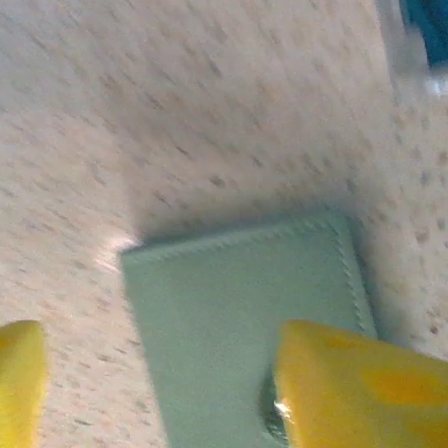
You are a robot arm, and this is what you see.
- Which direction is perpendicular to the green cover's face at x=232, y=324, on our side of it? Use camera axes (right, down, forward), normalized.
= [-0.31, 0.19, -0.93]
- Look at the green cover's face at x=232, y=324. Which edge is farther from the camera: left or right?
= Left
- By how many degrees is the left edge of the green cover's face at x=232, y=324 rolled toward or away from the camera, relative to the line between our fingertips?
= 26 degrees away
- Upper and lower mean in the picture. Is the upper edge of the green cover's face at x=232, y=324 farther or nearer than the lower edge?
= Nearer
